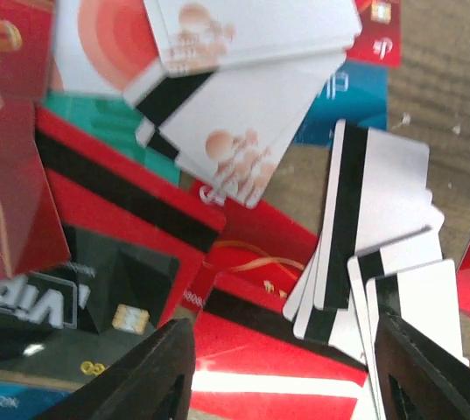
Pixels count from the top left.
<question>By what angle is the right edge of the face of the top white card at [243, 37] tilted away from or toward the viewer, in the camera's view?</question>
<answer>15 deg away from the viewer</answer>
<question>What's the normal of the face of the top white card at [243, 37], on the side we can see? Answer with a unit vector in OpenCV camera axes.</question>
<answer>(0.19, -0.01, -0.98)</answer>
